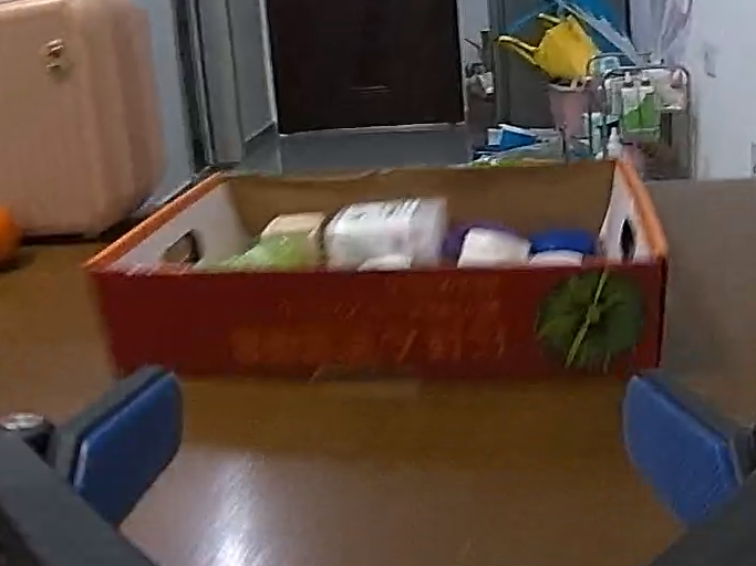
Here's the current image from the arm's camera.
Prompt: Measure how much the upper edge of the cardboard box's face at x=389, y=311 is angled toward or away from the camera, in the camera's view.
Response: Toward by 26 degrees

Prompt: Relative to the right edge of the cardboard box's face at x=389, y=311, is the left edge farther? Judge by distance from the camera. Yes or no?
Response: Yes

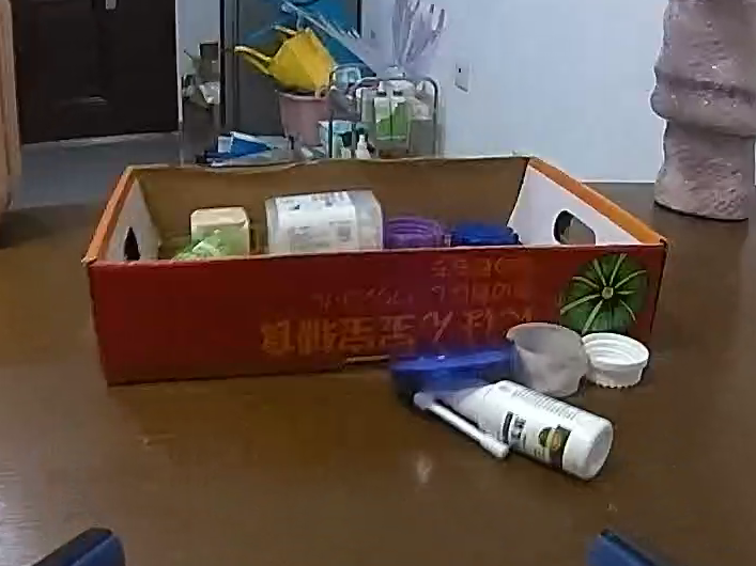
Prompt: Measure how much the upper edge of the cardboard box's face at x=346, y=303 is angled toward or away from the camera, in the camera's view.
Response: Toward by 26 degrees

